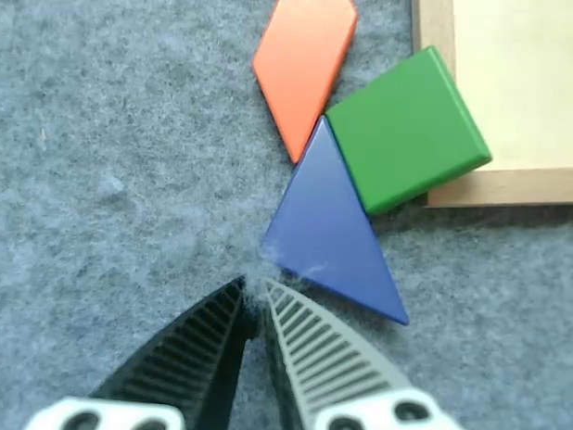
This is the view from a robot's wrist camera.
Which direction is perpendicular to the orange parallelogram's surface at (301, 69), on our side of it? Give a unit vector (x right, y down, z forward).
[-0.09, -0.06, -0.99]
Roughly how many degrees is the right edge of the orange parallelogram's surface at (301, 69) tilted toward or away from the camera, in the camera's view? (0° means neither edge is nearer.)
toward the camera by 3 degrees
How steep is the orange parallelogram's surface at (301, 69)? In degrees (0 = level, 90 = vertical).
2 degrees
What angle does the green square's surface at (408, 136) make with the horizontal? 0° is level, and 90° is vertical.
22 degrees
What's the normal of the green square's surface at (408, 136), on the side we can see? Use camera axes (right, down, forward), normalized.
[-0.43, -0.05, -0.90]
